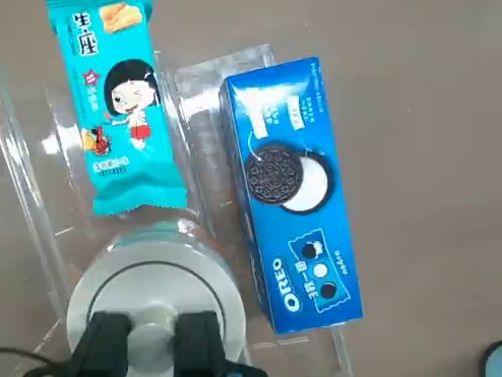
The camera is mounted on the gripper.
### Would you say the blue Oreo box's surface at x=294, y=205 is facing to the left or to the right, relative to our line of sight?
right

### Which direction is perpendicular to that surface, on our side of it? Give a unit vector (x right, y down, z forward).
x=0.17, y=0.06, z=-0.98

